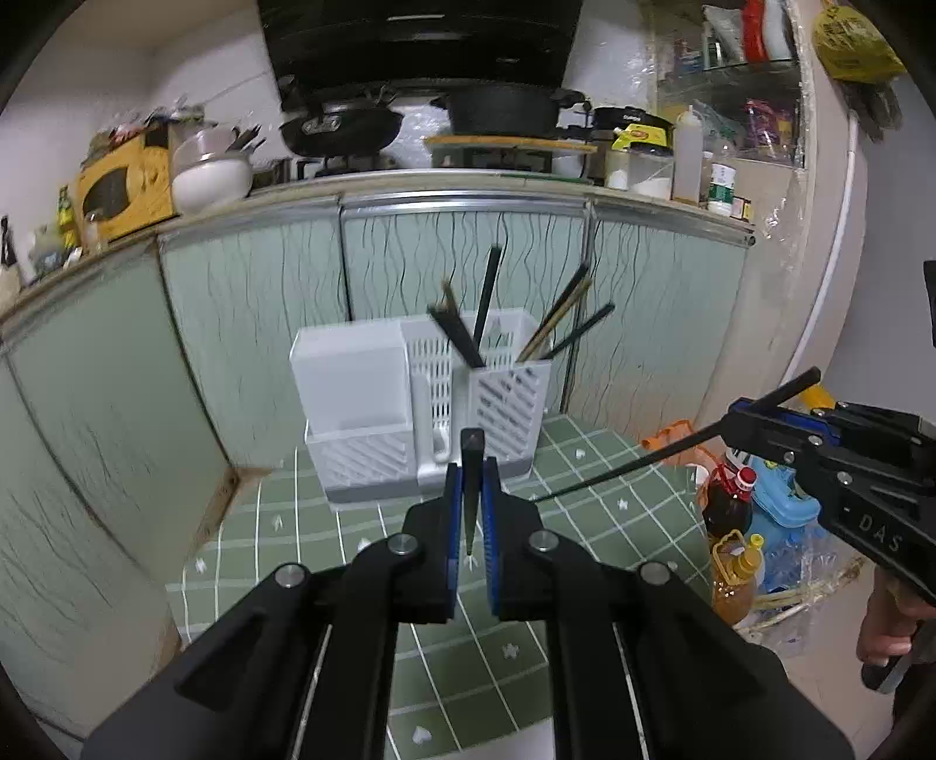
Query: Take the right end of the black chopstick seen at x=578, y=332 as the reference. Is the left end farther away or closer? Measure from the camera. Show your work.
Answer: Ends: left x=543, y=361; right x=614, y=304
Axis, right to left (right, down, forward): [-0.56, 0.51, 0.66]
Result: Farther away.
